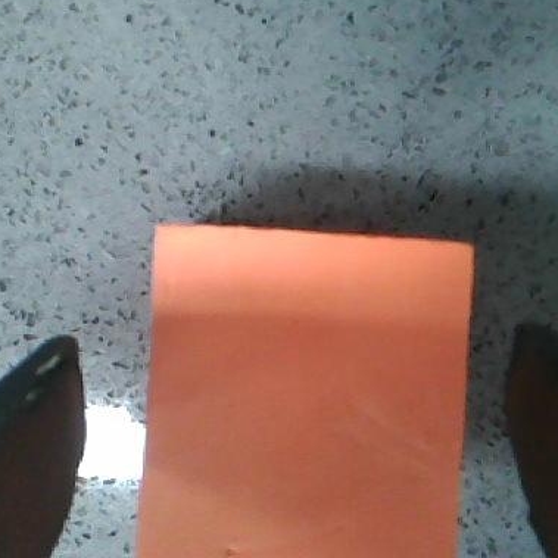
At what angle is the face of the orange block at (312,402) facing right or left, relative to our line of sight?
4° right.
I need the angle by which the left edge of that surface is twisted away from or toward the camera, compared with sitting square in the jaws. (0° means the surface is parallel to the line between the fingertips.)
4° toward.
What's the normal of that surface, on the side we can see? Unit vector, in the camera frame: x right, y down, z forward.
[0.03, 0.04, -1.00]
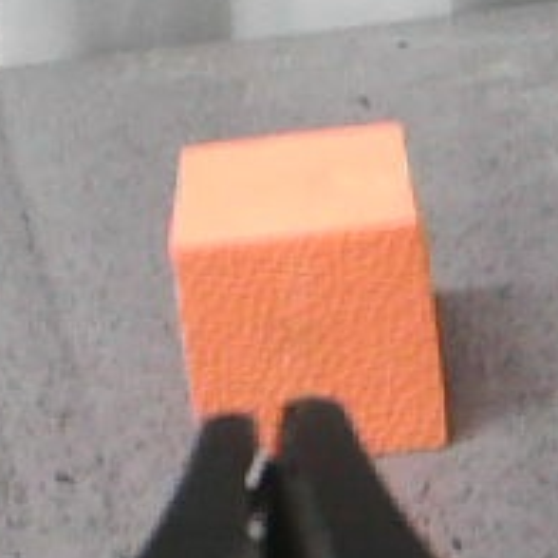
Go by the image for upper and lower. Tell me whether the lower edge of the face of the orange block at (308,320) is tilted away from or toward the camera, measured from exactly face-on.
Away.
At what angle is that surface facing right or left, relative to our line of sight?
2° right.
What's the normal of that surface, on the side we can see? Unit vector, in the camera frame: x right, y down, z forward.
[0.01, 0.46, -0.89]
